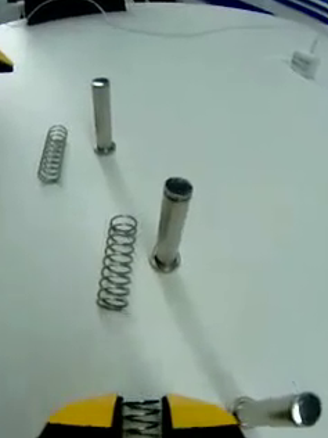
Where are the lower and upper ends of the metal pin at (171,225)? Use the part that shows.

(162,272) and (180,178)

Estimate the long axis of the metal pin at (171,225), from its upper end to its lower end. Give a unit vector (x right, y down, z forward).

x=-0.09, y=0.62, z=0.78

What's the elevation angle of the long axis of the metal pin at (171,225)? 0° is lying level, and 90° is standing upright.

90°

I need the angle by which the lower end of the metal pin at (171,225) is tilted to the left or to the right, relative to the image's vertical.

11° left

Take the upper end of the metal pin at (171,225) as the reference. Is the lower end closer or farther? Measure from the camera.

farther

